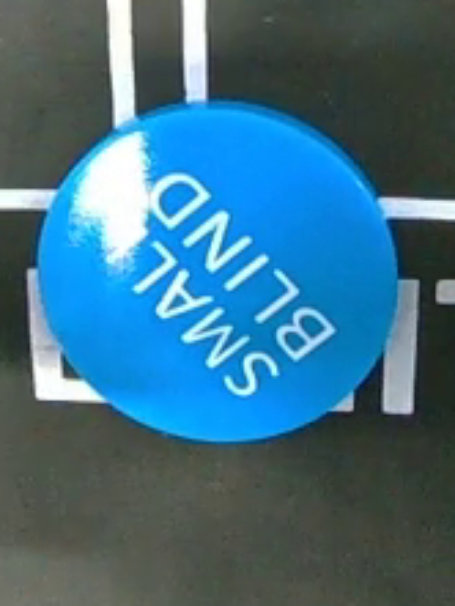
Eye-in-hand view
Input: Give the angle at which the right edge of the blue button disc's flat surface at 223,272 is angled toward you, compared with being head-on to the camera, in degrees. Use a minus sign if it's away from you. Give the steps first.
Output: Normal (right, down, forward): [-0.09, 0.41, -0.91]
Result: 6
